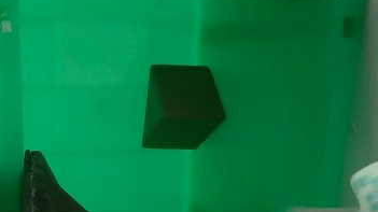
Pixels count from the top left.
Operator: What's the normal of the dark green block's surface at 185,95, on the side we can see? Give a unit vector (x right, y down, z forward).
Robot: [0.29, -0.52, -0.80]
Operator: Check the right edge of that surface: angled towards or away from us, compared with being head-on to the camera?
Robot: Away from us
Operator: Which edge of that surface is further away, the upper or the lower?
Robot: The upper edge
